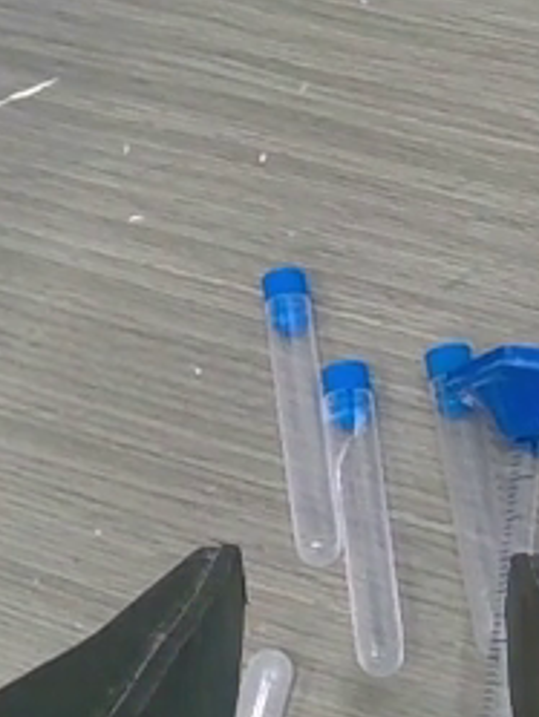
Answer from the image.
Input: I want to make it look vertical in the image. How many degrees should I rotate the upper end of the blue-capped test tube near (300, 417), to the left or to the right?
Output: Turn it 6° to the right.
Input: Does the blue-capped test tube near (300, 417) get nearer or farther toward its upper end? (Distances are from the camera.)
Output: Farther.
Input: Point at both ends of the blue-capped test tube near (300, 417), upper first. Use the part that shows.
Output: (284, 268) and (317, 566)
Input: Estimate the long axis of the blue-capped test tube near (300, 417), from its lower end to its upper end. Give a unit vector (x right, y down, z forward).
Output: [-0.10, -0.95, 0.28]
